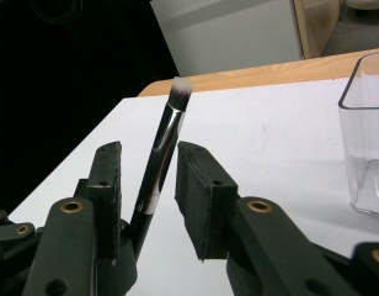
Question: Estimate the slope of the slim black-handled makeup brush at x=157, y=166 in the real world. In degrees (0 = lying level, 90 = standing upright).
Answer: 48°

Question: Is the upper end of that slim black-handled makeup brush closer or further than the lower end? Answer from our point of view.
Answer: Closer

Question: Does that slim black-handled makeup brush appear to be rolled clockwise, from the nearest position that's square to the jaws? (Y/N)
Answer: Y

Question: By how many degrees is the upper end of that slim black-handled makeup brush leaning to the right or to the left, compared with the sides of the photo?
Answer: 17° right

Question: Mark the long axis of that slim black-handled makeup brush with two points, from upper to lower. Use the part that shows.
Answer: x=185, y=79 and x=129, y=256

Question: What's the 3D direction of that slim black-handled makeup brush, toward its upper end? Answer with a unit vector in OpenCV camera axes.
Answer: x=0.31, y=-0.89, z=-0.35

